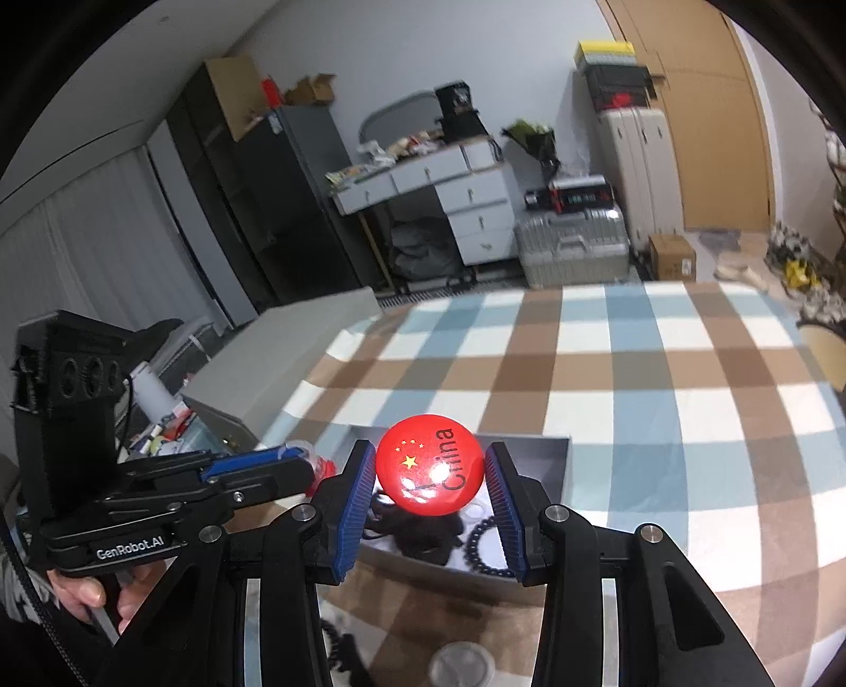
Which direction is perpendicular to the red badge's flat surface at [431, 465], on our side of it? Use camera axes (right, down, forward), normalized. x=0.15, y=-0.68, z=-0.72
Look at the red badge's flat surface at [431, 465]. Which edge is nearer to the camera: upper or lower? The lower edge
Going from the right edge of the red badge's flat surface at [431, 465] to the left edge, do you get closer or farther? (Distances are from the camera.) Closer
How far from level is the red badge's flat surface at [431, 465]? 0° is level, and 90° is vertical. 32°
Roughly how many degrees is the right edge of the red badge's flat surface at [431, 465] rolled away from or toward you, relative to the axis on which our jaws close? Away from me by 9°
